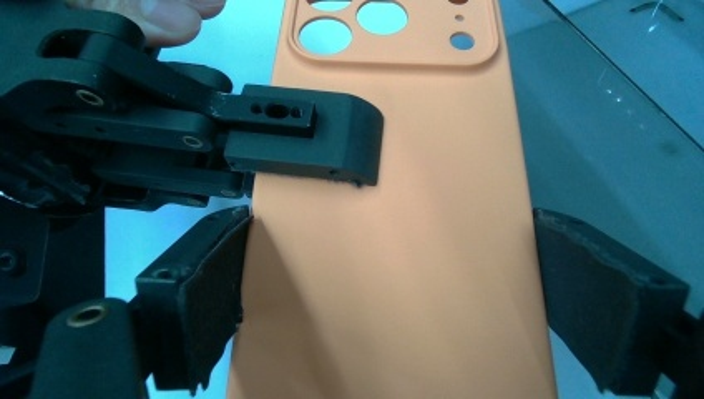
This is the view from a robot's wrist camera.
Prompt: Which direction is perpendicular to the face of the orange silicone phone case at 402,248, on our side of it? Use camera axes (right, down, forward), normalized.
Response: (-0.03, -0.25, -0.97)

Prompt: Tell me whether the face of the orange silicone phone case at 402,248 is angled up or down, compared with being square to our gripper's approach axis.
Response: up

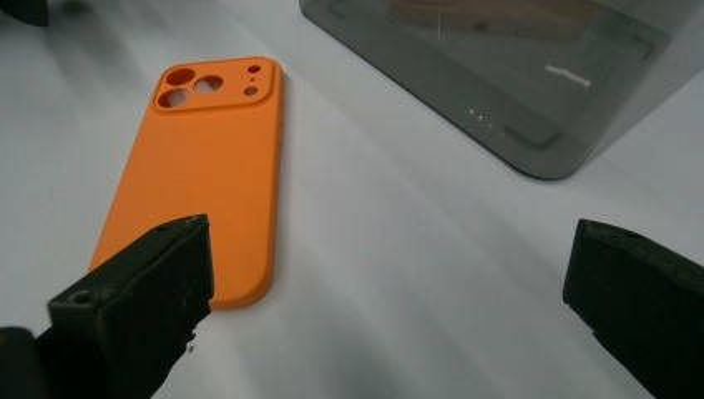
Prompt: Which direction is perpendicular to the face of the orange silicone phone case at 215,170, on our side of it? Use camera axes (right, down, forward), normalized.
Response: (-0.06, -0.54, -0.84)

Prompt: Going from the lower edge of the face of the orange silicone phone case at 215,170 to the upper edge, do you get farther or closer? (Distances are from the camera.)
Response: farther

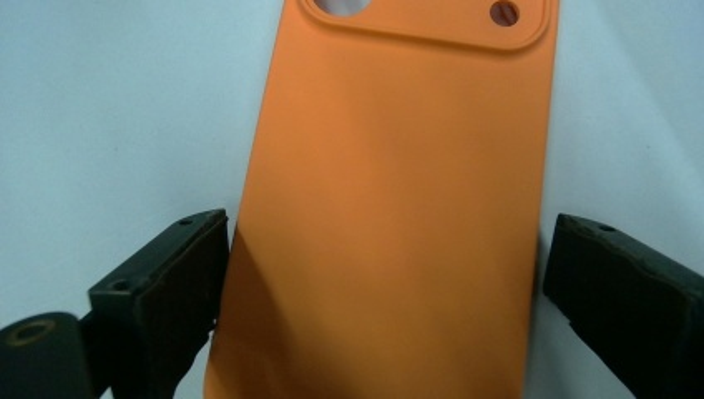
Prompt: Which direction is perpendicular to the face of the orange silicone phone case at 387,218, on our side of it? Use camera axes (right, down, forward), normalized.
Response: (-0.03, -0.13, -0.99)

